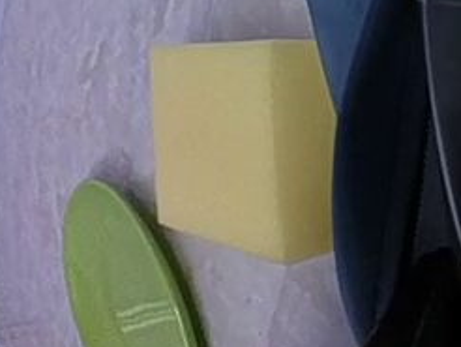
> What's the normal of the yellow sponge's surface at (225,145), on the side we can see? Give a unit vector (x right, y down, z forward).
(-0.83, 0.12, -0.55)
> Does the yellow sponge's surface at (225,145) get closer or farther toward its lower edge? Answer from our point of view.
Farther.
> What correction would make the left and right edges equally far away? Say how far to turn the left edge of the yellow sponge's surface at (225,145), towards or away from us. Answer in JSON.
{"turn": "towards", "degrees": 57}
